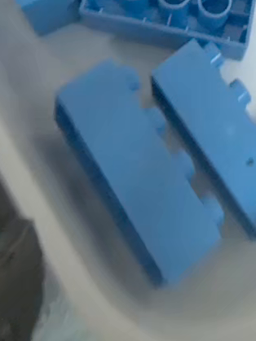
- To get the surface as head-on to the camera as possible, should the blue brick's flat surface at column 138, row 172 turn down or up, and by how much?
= Turn it down by 10°
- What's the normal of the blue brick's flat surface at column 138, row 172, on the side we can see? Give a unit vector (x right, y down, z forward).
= [-0.05, -0.18, -0.98]
